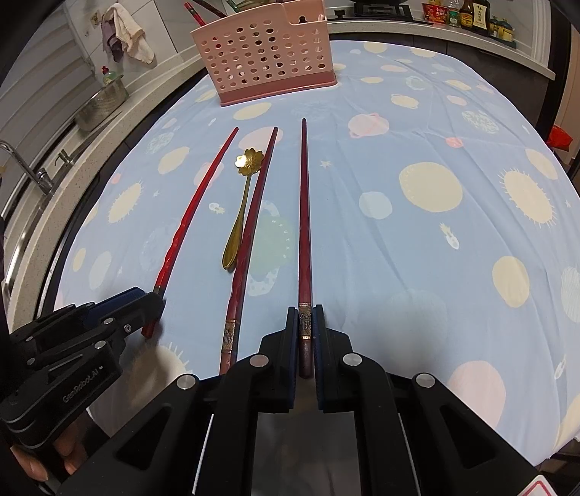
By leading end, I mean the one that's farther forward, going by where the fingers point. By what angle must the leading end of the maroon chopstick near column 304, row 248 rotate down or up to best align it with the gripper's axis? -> turn it 44 degrees down
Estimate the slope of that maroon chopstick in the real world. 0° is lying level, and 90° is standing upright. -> 2 degrees
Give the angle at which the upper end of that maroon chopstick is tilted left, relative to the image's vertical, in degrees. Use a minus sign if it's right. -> 1
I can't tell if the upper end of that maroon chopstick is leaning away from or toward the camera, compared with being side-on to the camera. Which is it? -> away
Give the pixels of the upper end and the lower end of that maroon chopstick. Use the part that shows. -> column 303, row 118 and column 306, row 378
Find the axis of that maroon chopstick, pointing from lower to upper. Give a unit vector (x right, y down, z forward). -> (0.02, -0.84, 0.54)
